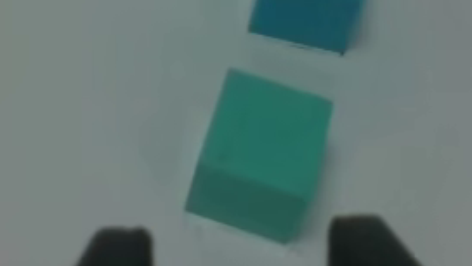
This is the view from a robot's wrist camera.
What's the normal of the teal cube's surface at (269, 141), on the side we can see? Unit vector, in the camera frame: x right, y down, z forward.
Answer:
(0.15, -0.46, -0.87)
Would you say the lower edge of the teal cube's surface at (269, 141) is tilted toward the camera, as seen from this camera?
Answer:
Yes.
